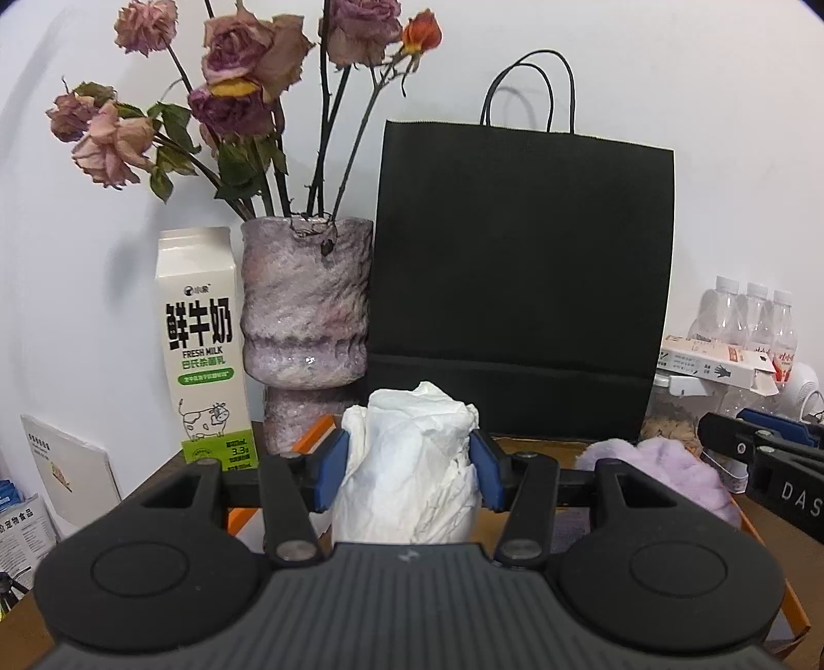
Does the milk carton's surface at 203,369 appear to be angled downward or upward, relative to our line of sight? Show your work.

Normal (right, down, forward): (0.51, 0.21, -0.83)
Result: Down

